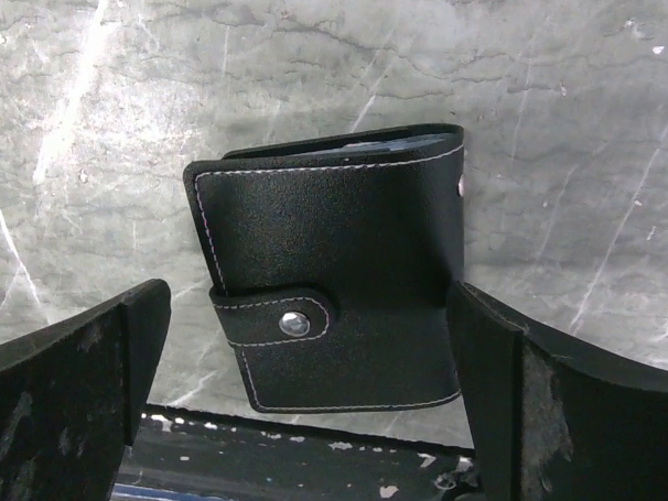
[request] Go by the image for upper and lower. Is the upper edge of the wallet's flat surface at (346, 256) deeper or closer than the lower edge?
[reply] closer
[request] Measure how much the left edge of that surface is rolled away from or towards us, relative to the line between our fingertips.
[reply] 2 degrees away from us
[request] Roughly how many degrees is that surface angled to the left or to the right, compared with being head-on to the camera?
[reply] 0 degrees
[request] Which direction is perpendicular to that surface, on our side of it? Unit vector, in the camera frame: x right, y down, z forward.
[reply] [-0.03, 0.56, -0.83]
